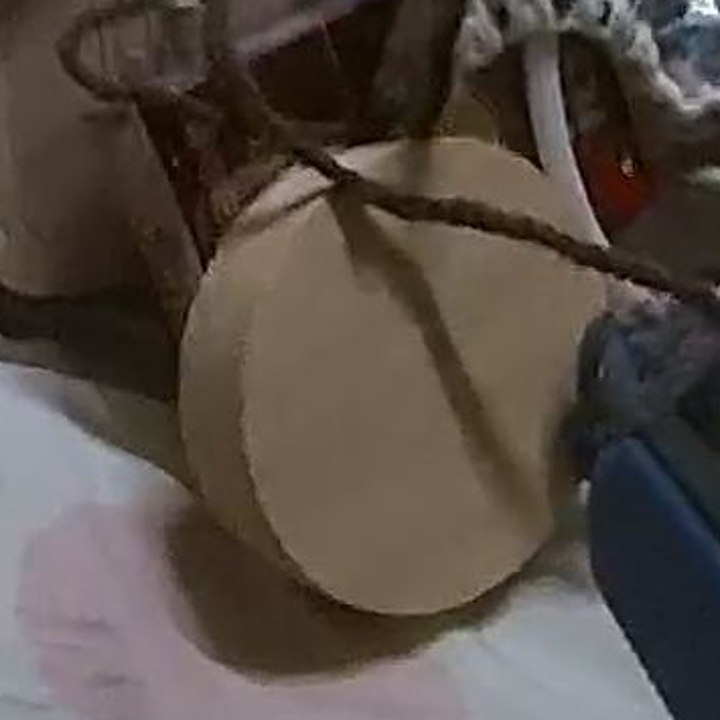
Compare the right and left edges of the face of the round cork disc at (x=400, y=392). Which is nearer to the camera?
Left
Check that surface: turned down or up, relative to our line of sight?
Down
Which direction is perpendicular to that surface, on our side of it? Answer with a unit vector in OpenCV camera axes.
x=0.52, y=0.10, z=-0.85
